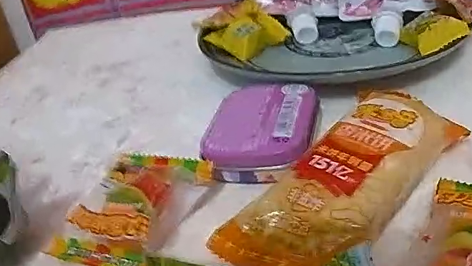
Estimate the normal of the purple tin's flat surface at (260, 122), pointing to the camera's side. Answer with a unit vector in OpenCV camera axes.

x=-0.23, y=-0.80, z=-0.55

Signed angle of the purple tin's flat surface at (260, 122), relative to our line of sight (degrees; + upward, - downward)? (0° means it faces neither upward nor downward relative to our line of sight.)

56

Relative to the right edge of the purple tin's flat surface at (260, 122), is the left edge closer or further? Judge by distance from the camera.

Further

